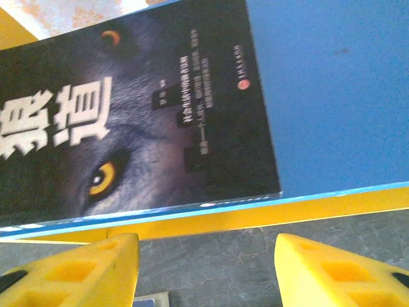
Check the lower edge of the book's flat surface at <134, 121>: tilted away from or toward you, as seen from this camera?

Toward me.

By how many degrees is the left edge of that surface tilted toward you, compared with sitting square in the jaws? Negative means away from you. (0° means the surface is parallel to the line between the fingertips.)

-14

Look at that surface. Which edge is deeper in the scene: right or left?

The left edge.

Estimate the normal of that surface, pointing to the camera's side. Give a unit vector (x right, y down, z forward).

x=-0.26, y=-0.31, z=-0.92

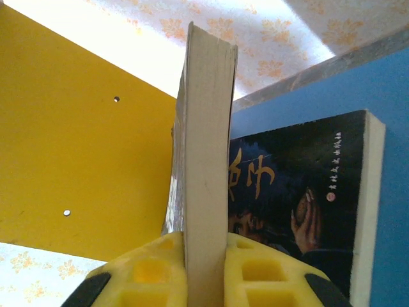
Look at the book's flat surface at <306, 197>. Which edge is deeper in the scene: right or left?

The left edge.

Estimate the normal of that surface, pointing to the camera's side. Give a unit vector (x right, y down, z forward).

x=-0.82, y=-0.34, z=-0.45

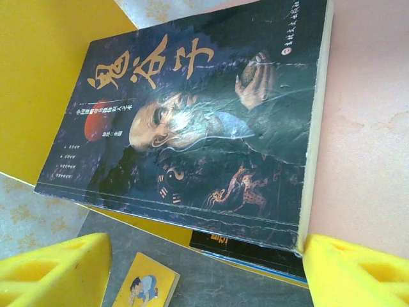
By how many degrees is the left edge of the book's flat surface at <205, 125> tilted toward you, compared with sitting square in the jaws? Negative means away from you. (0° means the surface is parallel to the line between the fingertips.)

-30

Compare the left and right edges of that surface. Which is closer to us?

The right edge.

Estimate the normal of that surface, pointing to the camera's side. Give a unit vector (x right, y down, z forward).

x=-0.52, y=-0.36, z=-0.78

